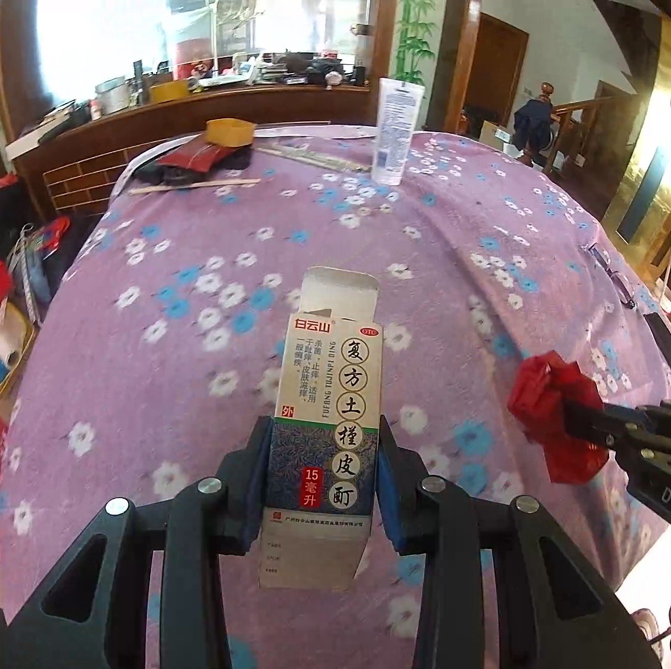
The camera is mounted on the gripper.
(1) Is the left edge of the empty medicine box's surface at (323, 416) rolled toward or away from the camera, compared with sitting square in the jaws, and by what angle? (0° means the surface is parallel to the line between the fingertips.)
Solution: toward by 5 degrees
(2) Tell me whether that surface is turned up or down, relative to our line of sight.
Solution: up
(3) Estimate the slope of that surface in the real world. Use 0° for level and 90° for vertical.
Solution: 13 degrees
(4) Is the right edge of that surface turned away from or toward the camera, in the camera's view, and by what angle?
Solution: away by 6 degrees
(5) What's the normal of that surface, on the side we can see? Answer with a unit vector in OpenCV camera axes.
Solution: [0.14, -0.43, -0.89]
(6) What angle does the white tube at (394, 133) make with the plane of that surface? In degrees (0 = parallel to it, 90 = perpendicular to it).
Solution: 71 degrees
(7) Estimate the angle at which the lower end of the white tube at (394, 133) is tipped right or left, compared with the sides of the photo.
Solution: left by 9 degrees
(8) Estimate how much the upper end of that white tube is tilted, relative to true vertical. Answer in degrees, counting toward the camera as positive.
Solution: -6
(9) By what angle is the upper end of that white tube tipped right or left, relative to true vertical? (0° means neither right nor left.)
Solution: left by 1 degree
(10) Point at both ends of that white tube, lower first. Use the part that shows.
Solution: (386, 186) and (402, 81)
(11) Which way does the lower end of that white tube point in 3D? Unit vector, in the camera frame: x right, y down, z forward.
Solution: [-0.10, 0.70, 0.71]
